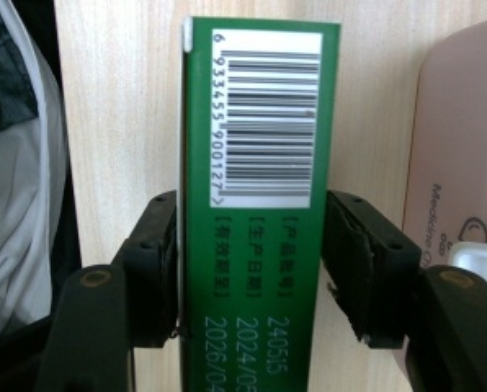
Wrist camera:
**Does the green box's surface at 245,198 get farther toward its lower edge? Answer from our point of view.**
Yes.

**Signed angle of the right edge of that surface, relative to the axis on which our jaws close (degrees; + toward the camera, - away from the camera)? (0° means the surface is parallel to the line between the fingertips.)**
-3

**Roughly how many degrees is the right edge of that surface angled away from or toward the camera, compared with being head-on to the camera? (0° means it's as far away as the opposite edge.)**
7° away from the camera.

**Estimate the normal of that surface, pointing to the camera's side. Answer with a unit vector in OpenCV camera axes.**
(0.11, 0.25, -0.96)

